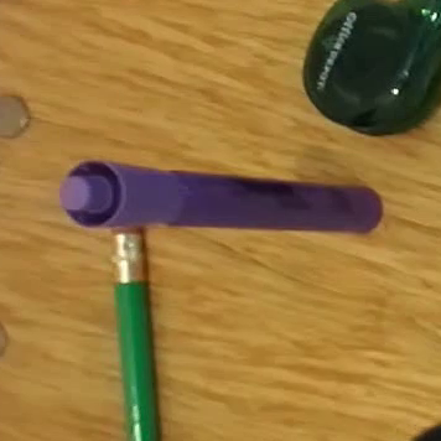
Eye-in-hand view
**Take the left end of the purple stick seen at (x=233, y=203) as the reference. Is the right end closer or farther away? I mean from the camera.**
Farther away.

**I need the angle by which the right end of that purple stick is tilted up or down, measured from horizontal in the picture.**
3° down.

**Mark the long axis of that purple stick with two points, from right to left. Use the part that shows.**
(x=382, y=212) and (x=59, y=193)

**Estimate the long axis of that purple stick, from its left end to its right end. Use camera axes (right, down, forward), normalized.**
x=0.67, y=0.03, z=0.75

